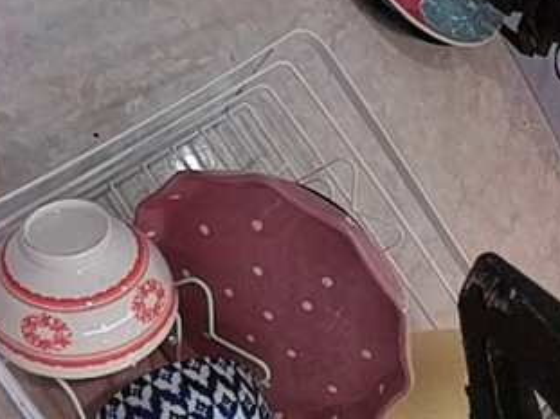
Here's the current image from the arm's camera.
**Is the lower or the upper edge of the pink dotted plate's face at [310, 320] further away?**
Lower.

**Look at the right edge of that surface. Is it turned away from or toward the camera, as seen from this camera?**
Toward.

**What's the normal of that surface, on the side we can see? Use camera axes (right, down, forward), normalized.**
(-0.42, 0.50, -0.76)

